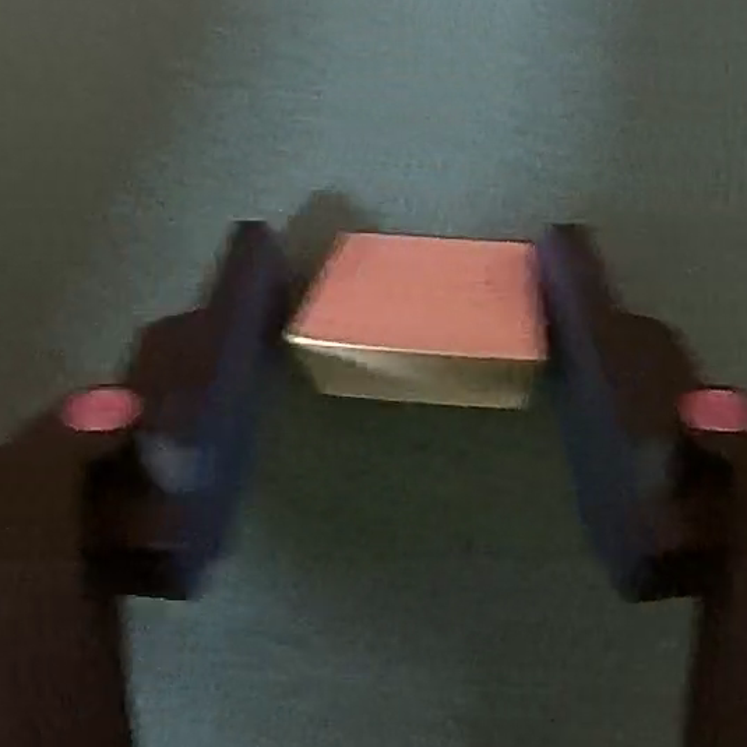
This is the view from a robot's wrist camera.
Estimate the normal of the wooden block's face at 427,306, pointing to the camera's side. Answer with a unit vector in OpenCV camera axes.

[0.00, -0.72, -0.69]

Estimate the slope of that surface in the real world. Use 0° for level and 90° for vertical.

30 degrees

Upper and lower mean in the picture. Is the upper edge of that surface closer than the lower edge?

No

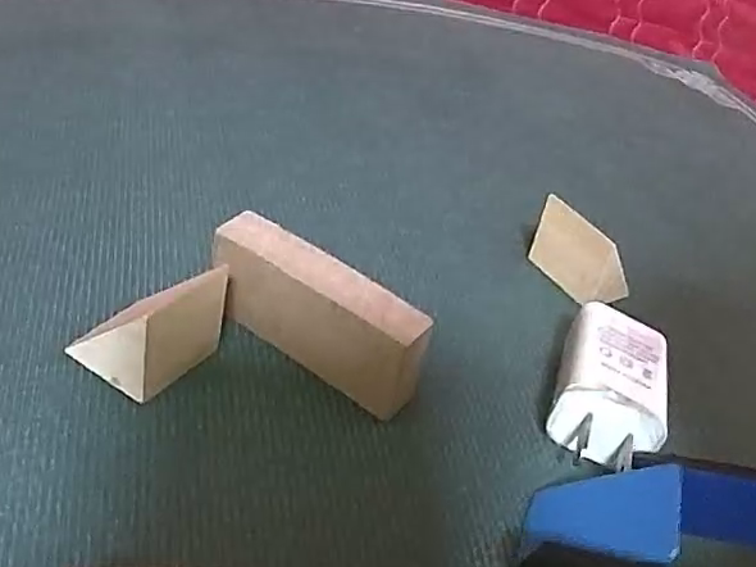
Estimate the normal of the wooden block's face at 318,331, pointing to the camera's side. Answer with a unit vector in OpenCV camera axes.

[-0.55, 0.43, -0.72]

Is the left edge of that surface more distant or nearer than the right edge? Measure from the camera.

More distant

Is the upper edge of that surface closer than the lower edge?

Yes

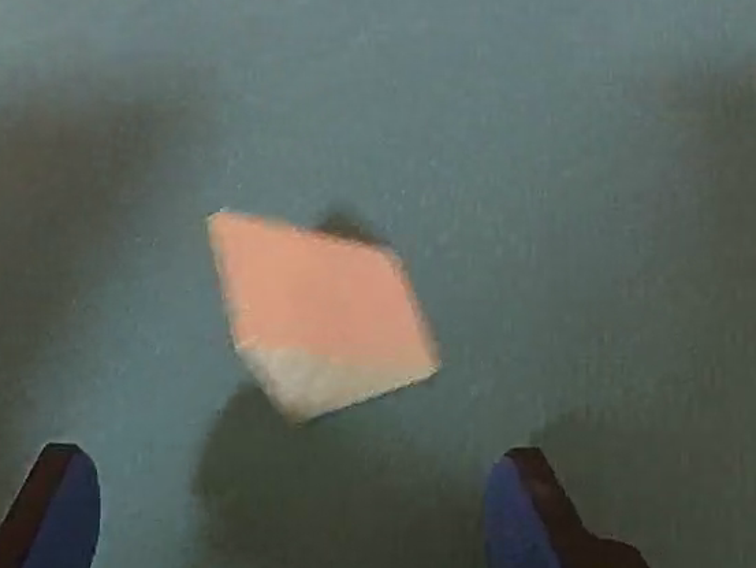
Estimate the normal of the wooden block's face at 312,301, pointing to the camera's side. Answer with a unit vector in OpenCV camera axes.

[0.51, -0.60, -0.62]

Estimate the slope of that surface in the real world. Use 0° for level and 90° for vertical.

41 degrees

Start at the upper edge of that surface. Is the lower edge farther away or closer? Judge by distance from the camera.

Closer

